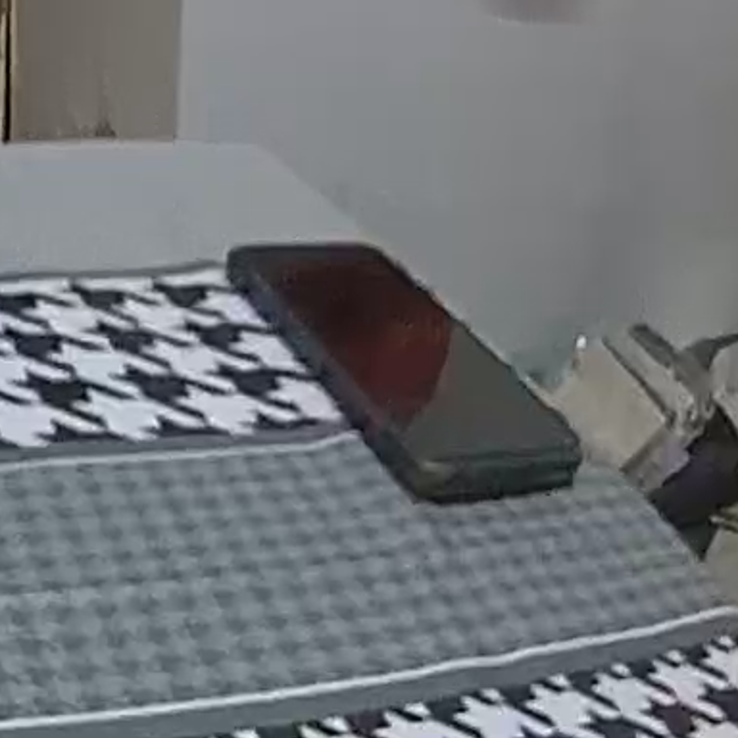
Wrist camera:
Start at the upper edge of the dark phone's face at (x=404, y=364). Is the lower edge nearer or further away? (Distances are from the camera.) nearer
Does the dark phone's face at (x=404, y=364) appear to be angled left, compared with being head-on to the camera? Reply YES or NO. NO
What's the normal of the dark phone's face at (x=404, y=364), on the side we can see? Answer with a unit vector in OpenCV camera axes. x=0.20, y=-0.87, z=-0.45
